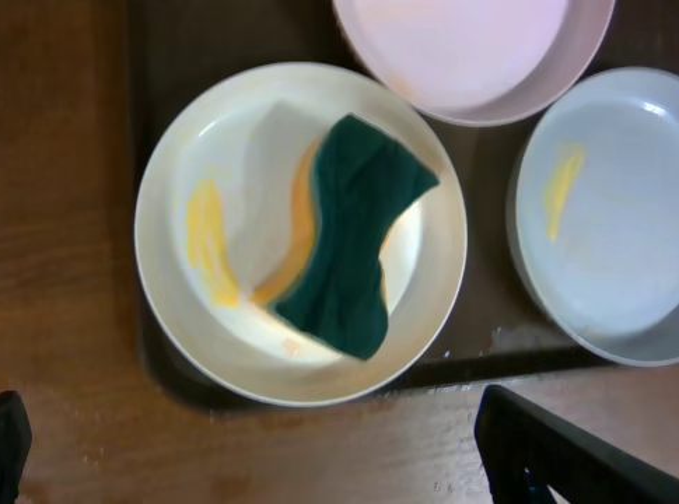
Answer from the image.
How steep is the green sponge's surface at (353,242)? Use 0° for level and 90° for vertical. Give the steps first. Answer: Normal (right, down, forward): [0.21, -0.08, -0.97]
Up: [0.33, -0.05, -0.94]
Result: 7 deg
